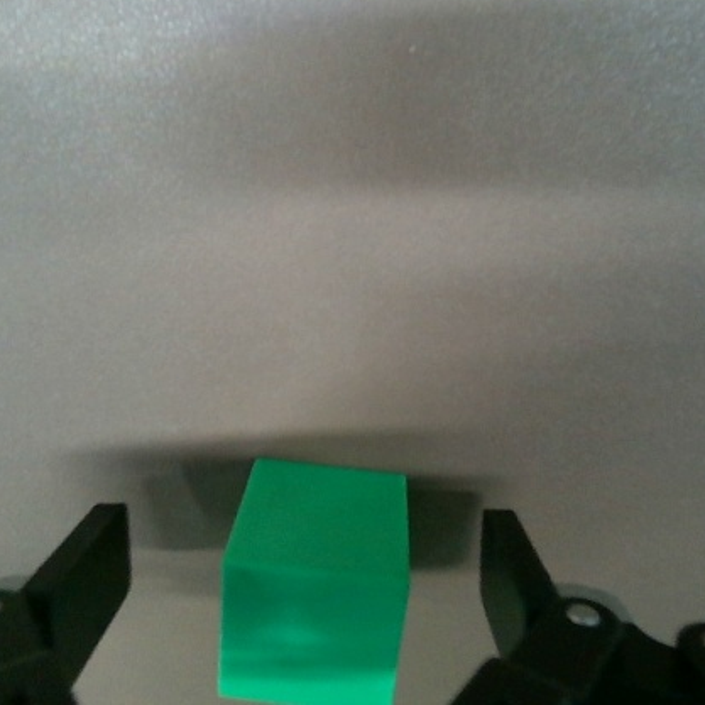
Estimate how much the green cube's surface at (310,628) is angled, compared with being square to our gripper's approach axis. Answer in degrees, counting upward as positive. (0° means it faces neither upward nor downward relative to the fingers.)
-10
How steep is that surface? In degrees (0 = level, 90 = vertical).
5 deg.
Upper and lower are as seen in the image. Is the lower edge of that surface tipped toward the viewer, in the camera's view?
No.
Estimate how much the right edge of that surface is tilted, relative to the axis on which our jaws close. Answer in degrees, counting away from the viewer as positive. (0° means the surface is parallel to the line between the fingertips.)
-4
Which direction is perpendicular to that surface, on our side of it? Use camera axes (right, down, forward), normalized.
x=-0.06, y=0.33, z=-0.94
